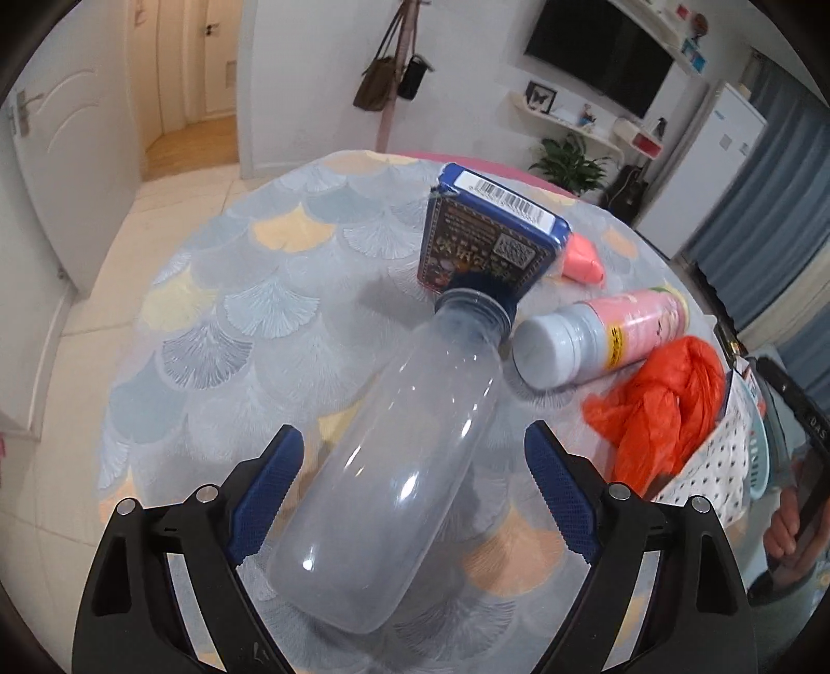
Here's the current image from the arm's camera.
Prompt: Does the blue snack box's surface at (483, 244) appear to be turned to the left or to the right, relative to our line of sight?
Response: Left.

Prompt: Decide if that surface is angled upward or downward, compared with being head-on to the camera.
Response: Down.

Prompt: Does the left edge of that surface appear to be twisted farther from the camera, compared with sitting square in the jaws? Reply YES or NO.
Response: YES

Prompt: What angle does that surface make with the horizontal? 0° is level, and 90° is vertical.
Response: 78 degrees.

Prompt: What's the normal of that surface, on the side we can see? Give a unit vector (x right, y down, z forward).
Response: x=-0.46, y=0.81, z=-0.36

